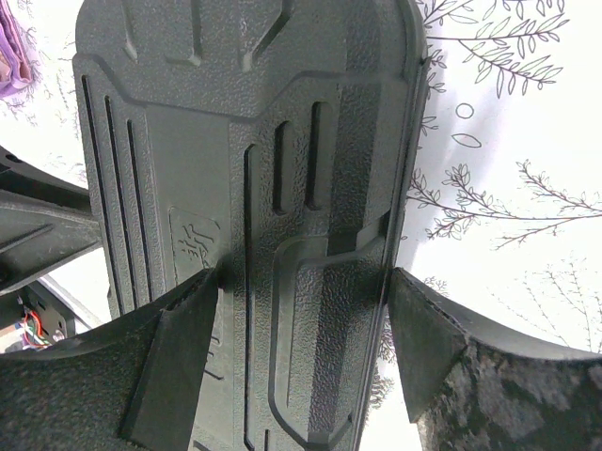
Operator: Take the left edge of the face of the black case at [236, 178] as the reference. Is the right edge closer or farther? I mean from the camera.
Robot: Closer
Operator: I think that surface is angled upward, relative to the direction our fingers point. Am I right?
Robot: Yep
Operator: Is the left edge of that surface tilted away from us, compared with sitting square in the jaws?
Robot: Yep
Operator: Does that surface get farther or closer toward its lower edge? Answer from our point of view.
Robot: Farther
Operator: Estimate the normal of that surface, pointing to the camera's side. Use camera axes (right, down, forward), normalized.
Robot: [-0.53, 0.27, -0.80]
